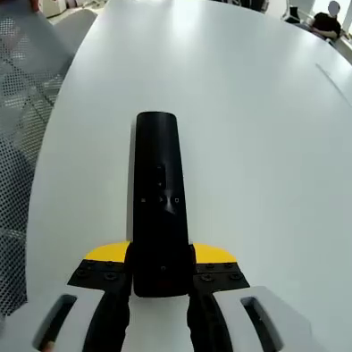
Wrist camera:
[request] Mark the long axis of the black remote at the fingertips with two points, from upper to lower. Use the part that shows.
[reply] <158, 112> and <160, 296>
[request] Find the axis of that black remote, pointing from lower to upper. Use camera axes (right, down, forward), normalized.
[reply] [-0.05, -0.93, 0.36]
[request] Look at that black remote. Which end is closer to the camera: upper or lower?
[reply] Lower
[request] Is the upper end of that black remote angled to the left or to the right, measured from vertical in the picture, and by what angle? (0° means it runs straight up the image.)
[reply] 1° left
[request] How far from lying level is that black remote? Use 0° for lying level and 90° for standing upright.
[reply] 3°
